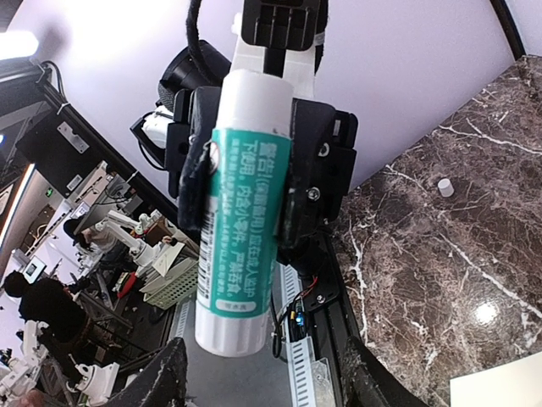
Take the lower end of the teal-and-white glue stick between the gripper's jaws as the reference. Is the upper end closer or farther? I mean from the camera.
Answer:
Closer
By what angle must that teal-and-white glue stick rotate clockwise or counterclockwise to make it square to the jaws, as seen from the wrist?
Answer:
Turn it 8° counterclockwise
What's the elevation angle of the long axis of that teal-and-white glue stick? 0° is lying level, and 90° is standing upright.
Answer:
38°
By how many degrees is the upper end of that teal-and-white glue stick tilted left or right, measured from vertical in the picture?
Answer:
6° right
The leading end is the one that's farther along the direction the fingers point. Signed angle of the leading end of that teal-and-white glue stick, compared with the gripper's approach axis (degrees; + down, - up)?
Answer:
-72
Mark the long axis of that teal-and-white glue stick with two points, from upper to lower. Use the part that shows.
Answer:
(259,71) and (227,356)
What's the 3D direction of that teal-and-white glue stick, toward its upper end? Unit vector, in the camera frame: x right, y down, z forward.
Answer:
[0.13, -0.98, -0.12]
